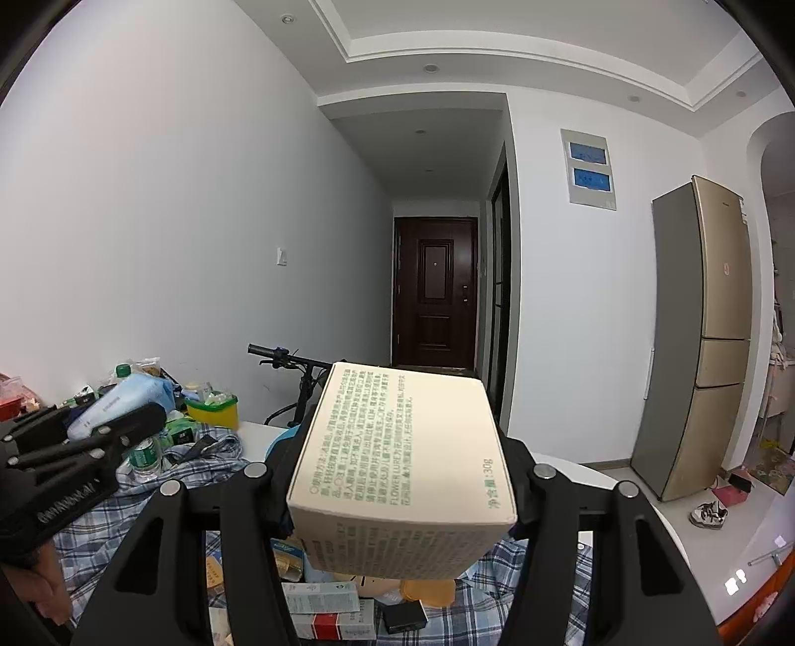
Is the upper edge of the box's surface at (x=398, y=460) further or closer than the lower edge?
further
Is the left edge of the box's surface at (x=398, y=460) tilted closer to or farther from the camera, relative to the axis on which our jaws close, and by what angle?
5 degrees closer to the camera
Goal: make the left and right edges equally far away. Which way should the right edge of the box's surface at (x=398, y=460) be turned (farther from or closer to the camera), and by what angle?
turn it 7 degrees closer to the camera
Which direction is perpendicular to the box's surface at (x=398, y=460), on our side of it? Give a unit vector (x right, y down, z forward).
(0.10, -0.86, -0.49)
